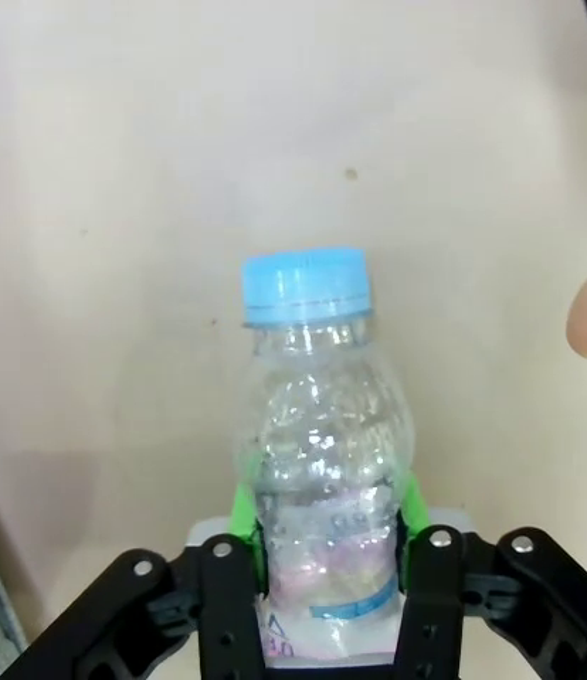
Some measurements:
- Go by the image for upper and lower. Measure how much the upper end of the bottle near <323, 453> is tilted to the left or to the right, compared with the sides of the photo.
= To the left by 4°.
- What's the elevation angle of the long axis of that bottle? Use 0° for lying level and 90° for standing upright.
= 16°.
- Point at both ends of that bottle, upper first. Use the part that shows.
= <308, 249> and <338, 658>
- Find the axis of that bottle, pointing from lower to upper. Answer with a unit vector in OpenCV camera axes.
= [-0.07, -0.99, 0.14]
